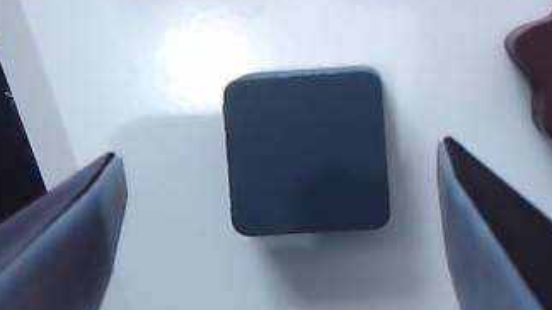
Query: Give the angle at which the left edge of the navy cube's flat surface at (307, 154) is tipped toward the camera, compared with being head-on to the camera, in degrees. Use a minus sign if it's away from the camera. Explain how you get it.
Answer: Normal (right, down, forward): x=-0.12, y=0.17, z=-0.98
Result: -5
